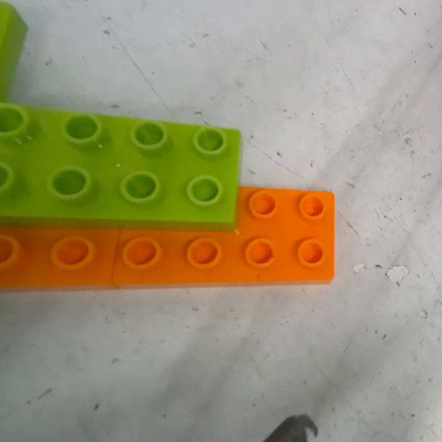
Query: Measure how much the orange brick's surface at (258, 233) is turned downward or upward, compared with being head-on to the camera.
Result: upward by 10 degrees
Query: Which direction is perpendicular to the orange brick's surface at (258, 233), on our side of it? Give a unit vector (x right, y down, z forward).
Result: (-0.16, -0.20, -0.97)
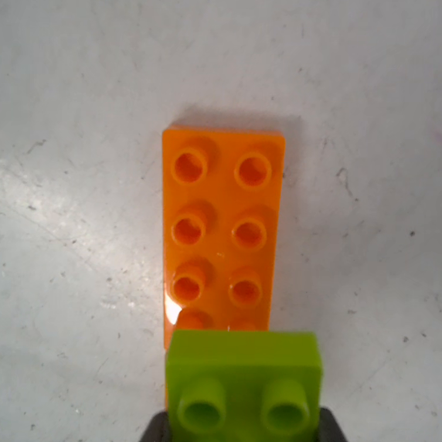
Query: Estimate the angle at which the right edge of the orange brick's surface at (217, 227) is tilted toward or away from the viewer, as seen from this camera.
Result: toward the viewer by 6 degrees
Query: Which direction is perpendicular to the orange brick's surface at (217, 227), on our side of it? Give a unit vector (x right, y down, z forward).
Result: (-0.08, 0.32, -0.94)
